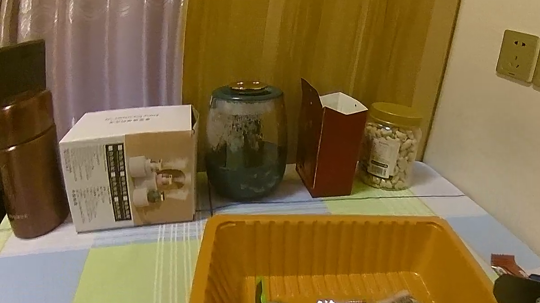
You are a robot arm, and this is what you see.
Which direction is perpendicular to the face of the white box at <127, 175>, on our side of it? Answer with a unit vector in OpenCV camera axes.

[0.22, 0.33, -0.92]

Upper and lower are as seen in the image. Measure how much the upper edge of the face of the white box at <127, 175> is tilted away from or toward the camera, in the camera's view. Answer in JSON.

{"direction": "toward", "degrees": 23}

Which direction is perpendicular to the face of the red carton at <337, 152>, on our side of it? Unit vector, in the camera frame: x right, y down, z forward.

[0.15, 0.38, -0.91]

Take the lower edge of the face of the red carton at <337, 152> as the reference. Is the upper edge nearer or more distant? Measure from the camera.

nearer

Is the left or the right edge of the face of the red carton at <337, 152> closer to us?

left

